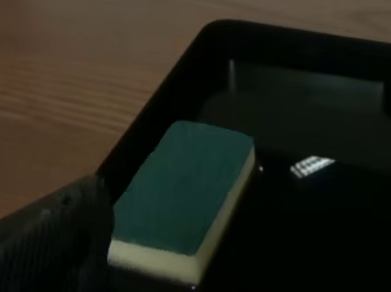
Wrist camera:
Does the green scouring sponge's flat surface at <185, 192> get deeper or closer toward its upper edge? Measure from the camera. deeper
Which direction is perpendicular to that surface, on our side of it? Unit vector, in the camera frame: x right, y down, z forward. x=-0.05, y=-0.70, z=-0.72
